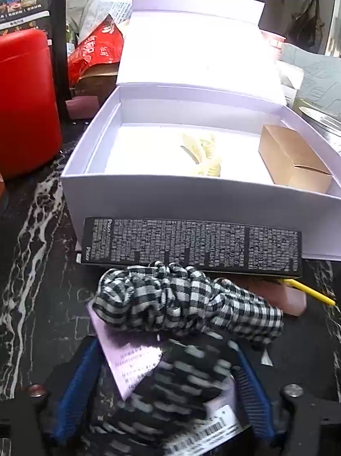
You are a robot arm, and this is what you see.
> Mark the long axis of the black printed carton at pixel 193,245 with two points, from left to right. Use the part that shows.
81,239 and 303,254
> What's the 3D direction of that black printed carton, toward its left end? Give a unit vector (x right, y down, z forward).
(-1.00, -0.05, 0.07)
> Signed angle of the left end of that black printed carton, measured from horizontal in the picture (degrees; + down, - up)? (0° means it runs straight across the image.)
-4
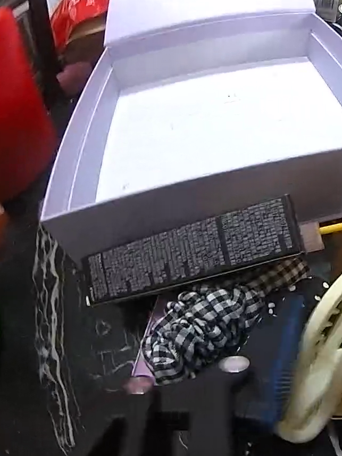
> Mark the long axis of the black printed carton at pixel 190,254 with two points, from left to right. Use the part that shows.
84,287 and 299,221
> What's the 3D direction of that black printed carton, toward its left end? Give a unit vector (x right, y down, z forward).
(-0.84, 0.27, 0.47)
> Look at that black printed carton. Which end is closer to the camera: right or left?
The right end
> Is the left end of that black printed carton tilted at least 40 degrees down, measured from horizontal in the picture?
No
